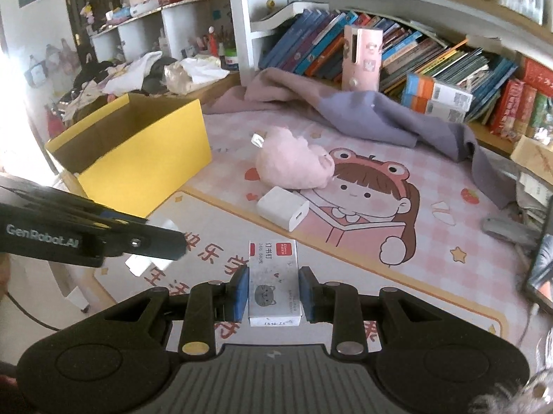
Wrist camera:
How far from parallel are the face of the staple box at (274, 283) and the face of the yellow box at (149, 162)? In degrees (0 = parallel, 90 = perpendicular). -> 86°
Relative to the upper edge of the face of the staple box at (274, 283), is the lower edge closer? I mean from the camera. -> Yes
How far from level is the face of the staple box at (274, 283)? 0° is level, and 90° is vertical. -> 4°
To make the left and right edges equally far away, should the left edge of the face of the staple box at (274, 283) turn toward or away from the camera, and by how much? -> Turn it 1° away from the camera
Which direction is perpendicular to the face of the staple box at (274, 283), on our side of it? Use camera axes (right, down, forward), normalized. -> x=0.02, y=-0.69, z=-0.72
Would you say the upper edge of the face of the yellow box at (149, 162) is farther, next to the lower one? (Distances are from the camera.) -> No
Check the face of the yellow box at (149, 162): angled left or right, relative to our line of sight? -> Right
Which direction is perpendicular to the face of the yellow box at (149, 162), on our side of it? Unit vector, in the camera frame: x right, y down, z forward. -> x=0.84, y=0.35, z=-0.41
